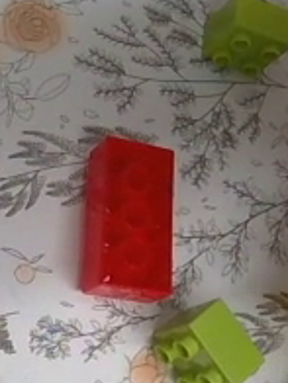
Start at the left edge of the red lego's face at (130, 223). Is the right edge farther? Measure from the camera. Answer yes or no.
Yes
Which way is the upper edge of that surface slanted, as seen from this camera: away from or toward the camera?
Away
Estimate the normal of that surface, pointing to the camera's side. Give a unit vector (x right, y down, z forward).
x=0.44, y=-0.31, z=-0.84
